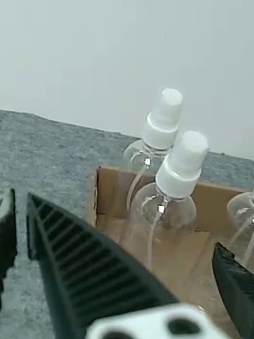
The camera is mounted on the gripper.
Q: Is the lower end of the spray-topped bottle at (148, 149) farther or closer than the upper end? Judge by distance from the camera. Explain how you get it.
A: Ends: lower (117, 206); upper (180, 91)
Axis, upper to lower (right, down, forward): [-0.36, 0.69, 0.63]
Result: Farther
